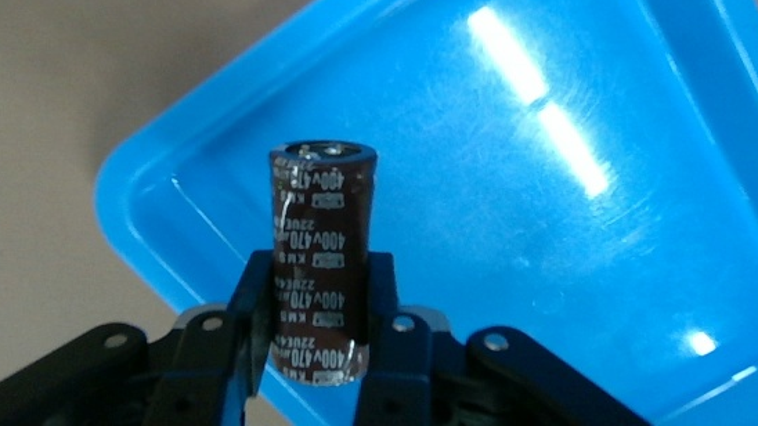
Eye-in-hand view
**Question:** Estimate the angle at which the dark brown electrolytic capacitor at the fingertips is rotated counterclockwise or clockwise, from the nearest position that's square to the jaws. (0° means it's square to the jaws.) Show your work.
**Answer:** Ends: upper <321, 142>; lower <322, 385>
Axis, lower to upper (right, down, forward): (0.01, -0.96, -0.29)
Fingers: (-0.04, -0.29, 0.96)
Result: clockwise by 1°

